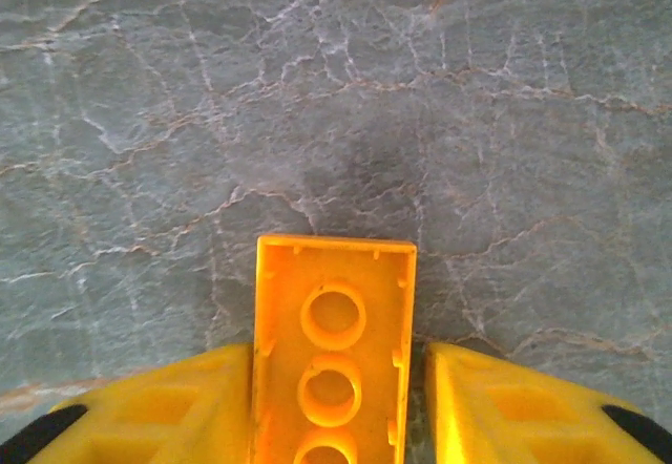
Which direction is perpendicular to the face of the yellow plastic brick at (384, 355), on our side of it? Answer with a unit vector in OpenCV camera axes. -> x=-0.07, y=0.07, z=-0.99
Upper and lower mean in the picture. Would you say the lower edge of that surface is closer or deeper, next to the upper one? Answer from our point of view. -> deeper
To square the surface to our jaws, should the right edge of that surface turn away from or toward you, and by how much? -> turn it 4° away from me
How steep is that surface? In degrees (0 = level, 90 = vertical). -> 0°
